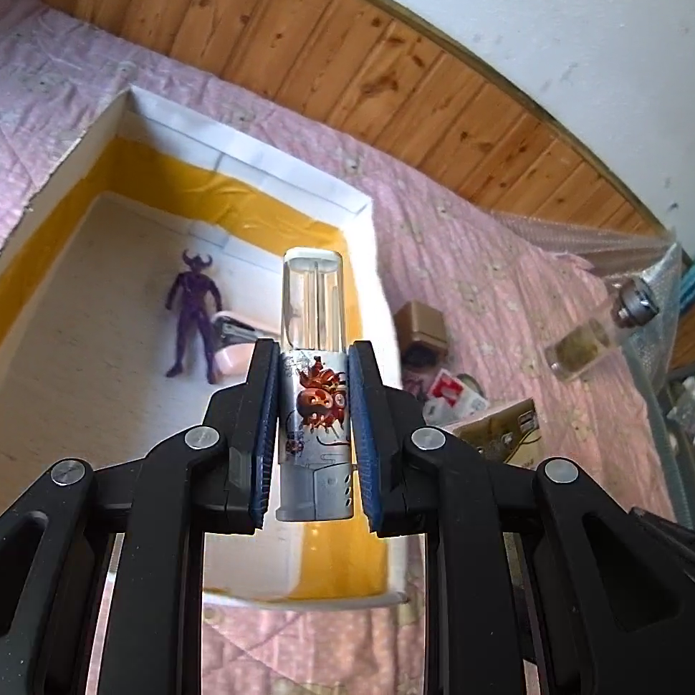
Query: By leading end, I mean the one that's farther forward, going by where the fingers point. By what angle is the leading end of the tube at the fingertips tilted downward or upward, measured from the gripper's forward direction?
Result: 39° up
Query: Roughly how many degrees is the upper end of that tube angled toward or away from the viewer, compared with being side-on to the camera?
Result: 19° away
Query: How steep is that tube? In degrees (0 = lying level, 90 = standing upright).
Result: 9°
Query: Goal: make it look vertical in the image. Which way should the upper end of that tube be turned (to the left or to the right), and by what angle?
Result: 0°
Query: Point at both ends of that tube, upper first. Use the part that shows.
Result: x=314, y=248 and x=314, y=521
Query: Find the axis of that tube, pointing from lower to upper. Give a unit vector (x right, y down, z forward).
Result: [-0.04, -0.93, 0.37]
